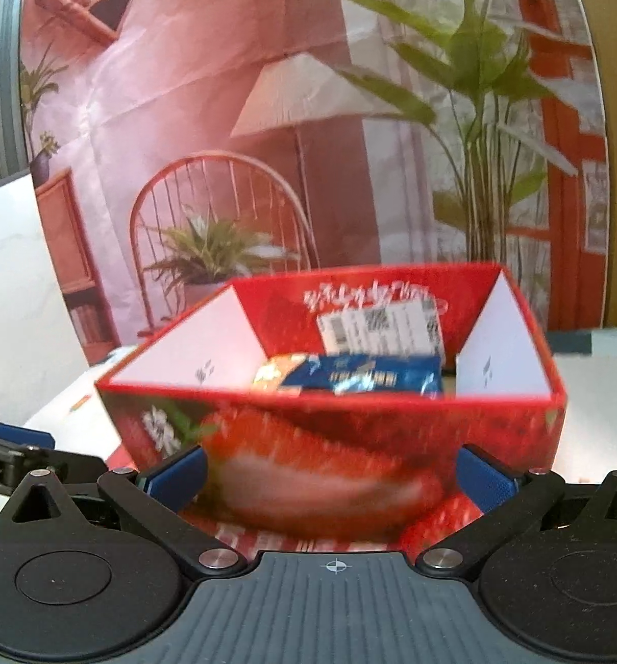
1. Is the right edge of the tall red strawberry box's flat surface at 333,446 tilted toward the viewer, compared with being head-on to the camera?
yes
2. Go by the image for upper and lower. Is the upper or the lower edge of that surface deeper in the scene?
lower
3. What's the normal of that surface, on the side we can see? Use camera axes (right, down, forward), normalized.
[-0.33, 0.42, -0.85]
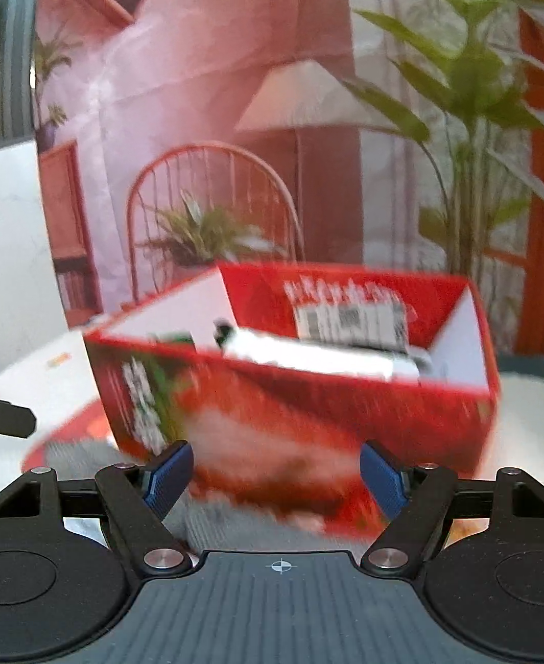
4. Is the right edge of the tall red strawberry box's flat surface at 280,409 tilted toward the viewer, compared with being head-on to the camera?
yes
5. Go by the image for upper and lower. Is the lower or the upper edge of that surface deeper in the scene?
lower
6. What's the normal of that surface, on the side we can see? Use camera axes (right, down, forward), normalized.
[-0.42, 0.37, -0.83]
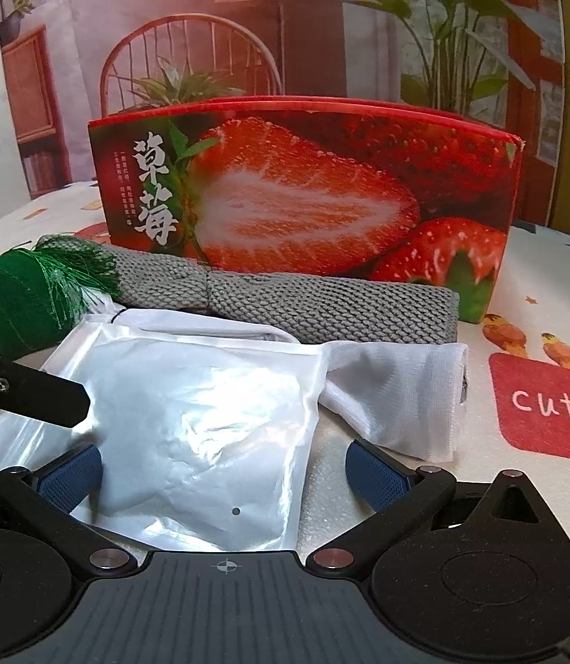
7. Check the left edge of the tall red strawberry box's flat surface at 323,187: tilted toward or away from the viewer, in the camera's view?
away
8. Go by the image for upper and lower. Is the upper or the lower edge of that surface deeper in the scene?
lower
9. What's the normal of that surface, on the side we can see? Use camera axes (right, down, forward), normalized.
[-0.31, 0.56, -0.77]
